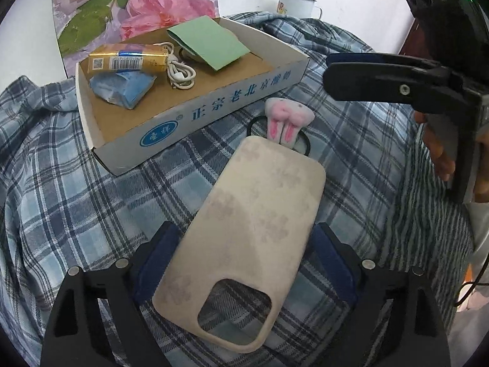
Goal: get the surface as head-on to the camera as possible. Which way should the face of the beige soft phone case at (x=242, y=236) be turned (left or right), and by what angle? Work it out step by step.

Normal (right, down, forward): x=0.09, y=-0.46, z=-0.88
Result: turn it 5 degrees left

